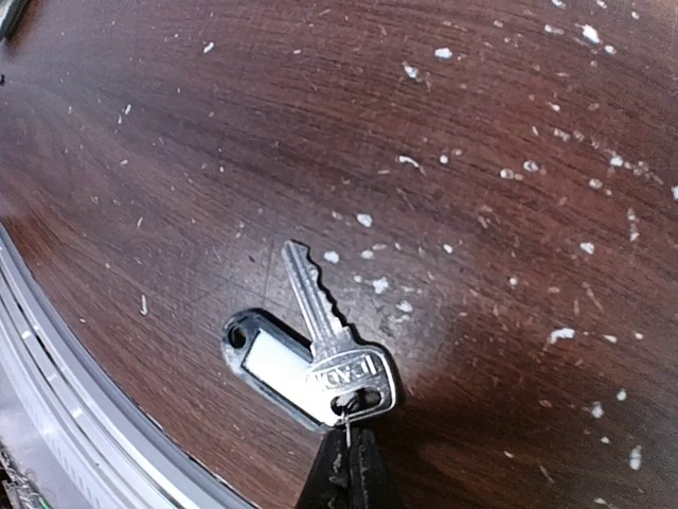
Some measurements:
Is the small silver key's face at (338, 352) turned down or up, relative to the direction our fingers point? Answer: Up
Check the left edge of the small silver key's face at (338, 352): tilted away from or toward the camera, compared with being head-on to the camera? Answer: Away from the camera
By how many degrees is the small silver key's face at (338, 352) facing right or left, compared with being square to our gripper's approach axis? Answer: Left by 23°
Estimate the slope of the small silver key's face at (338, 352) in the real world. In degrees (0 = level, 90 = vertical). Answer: 3°
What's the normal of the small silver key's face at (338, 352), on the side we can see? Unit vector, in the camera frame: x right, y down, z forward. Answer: [-0.38, 0.02, -0.93]
